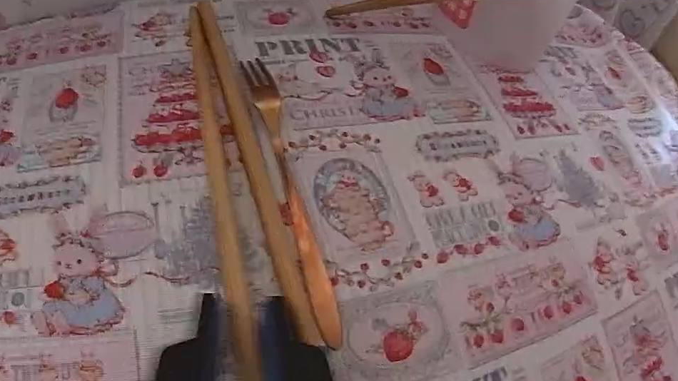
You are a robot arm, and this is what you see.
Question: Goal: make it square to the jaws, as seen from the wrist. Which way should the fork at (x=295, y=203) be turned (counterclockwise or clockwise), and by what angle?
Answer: turn it 14° clockwise

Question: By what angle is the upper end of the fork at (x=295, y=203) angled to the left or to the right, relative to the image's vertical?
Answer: 16° to the left

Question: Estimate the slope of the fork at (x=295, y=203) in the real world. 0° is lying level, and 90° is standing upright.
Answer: 3°

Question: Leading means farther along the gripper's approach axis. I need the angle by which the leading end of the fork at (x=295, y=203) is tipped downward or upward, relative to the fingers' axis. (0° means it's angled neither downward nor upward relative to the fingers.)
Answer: 45° upward

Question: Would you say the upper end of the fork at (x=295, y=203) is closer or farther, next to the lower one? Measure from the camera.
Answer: farther

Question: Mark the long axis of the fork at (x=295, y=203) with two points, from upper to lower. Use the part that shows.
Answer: (x=252, y=57) and (x=334, y=349)

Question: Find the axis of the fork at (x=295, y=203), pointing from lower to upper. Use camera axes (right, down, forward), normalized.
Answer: (-0.29, -0.85, 0.43)

